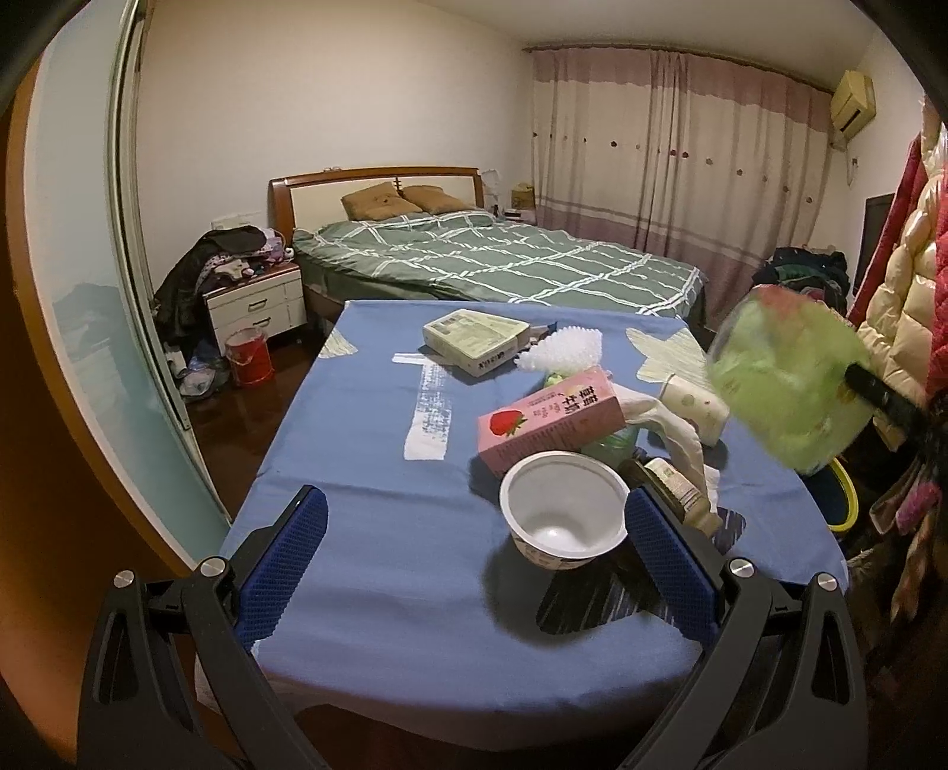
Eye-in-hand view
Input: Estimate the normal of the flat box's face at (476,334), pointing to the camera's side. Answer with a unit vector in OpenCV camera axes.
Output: x=-0.09, y=-0.76, z=-0.64
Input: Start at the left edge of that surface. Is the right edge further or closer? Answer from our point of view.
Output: Closer.
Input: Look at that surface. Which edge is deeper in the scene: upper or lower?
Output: Upper.
